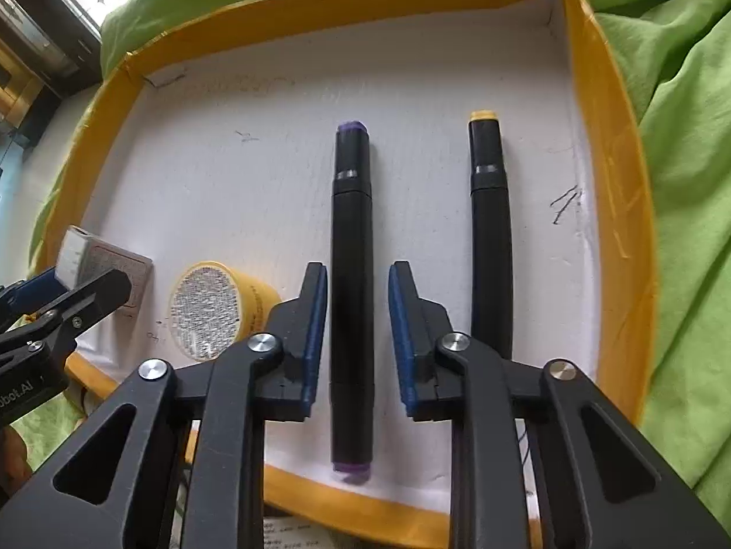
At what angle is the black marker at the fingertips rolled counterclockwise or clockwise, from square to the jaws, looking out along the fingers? 0°
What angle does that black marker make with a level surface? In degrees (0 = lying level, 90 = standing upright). 1°
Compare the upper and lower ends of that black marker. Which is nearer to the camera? the lower end
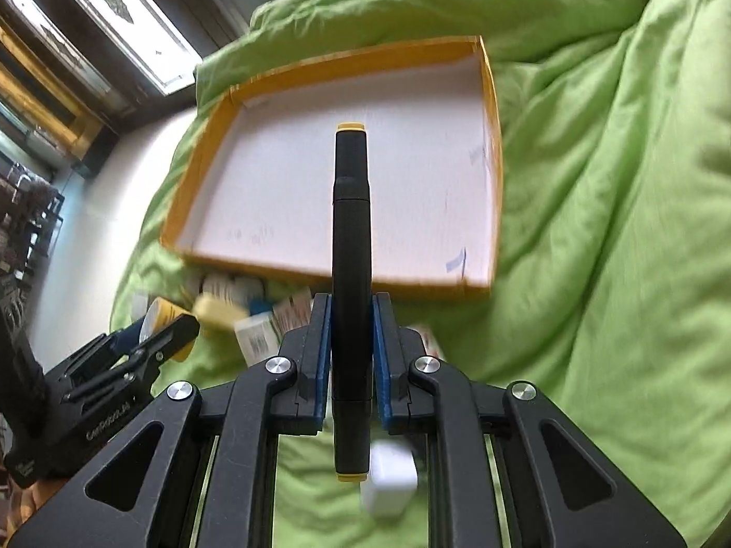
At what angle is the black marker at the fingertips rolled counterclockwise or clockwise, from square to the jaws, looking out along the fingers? 0°
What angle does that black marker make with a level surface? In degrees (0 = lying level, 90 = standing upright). 12°
